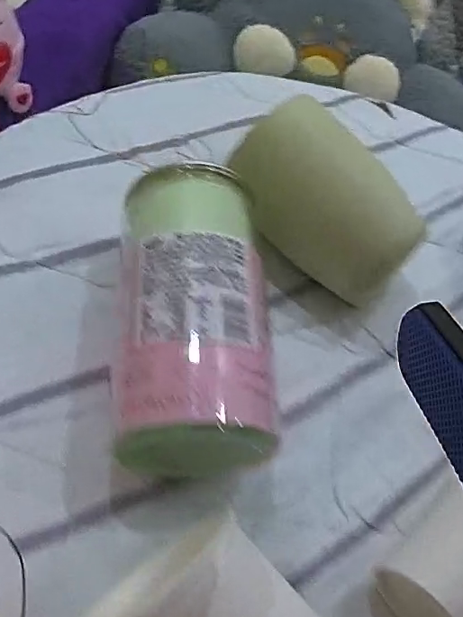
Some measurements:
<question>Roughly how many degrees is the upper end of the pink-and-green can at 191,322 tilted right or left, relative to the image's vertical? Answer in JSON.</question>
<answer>{"direction": "left", "degrees": 3}</answer>
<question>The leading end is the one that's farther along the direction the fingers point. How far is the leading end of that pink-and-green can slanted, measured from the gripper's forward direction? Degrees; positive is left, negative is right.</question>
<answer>1</answer>
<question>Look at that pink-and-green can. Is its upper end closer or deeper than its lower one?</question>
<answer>deeper</answer>
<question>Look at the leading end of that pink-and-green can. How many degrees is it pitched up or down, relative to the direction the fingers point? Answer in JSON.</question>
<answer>{"direction": "up", "degrees": 27}</answer>
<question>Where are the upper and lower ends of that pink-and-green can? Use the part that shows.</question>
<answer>181,163 and 200,478</answer>
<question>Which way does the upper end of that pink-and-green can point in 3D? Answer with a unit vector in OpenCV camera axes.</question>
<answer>x=-0.10, y=-0.86, z=0.51</answer>
